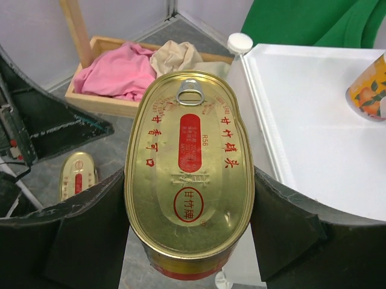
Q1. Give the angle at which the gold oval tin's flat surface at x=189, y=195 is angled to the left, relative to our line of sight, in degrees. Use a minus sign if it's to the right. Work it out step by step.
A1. Normal (right, down, forward): [0.04, -0.35, -0.93]
Result: -2

